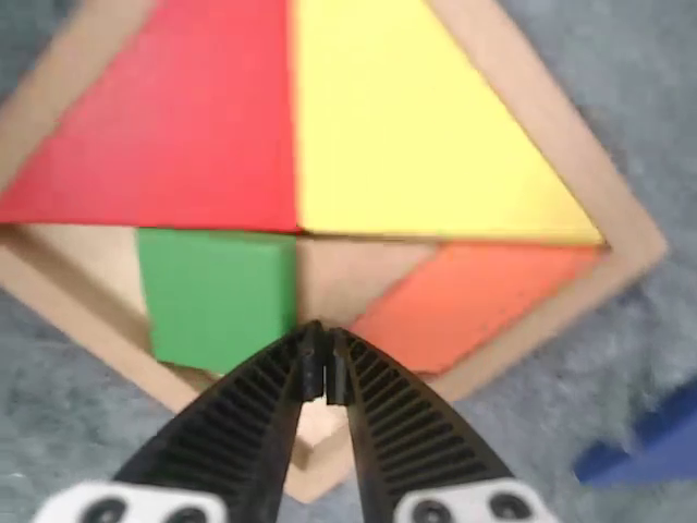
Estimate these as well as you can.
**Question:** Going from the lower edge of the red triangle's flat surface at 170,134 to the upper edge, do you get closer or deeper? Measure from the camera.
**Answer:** Closer

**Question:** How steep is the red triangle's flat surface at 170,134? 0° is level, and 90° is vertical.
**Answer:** 1°

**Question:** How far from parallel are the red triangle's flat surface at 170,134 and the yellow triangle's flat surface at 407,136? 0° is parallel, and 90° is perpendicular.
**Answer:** 1°

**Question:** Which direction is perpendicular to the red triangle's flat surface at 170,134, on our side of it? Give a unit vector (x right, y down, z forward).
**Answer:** [-0.01, 0.37, -0.93]

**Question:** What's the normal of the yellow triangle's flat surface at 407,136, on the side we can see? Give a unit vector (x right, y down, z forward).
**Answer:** [0.00, 0.37, -0.93]

